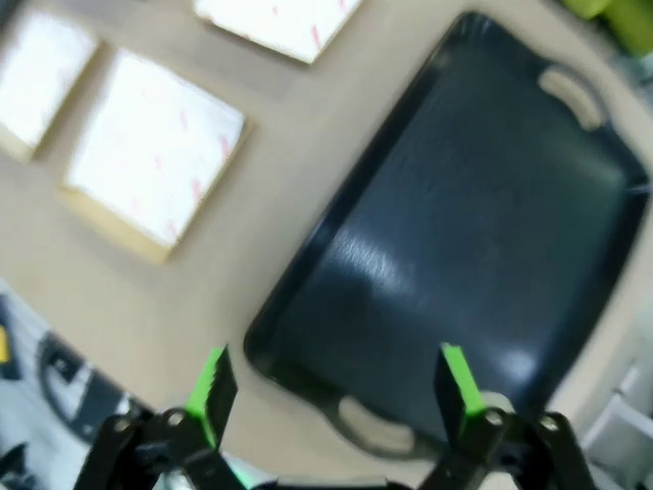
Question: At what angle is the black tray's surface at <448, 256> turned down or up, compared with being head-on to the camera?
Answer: 5° down

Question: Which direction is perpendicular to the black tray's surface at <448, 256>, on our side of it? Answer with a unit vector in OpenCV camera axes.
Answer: (0.05, 0.05, -1.00)

